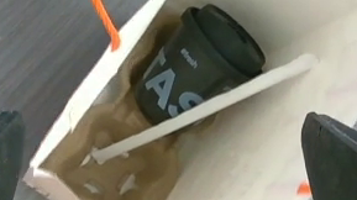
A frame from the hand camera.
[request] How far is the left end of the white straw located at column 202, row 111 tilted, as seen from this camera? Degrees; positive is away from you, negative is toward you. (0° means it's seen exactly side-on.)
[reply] 31
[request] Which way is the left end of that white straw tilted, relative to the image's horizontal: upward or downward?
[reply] down
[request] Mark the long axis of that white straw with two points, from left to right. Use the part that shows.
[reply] column 88, row 163 and column 317, row 58
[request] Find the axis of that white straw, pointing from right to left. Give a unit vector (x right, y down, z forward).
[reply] [-0.77, 0.38, 0.51]
